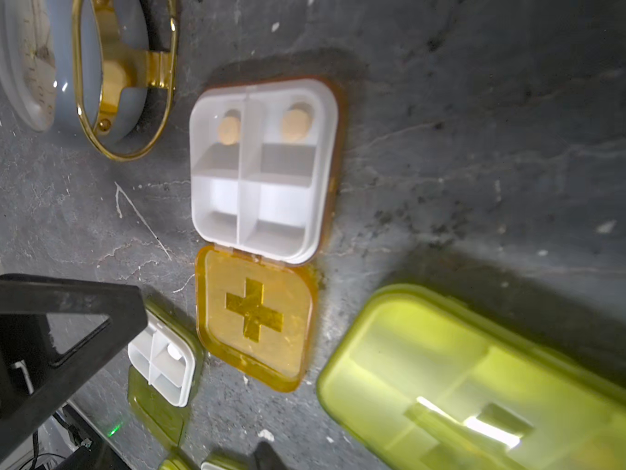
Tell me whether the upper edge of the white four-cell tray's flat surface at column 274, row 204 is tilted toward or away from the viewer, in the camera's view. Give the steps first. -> Normal (right, down, forward): (-0.31, 0.24, -0.92)
Result: Toward
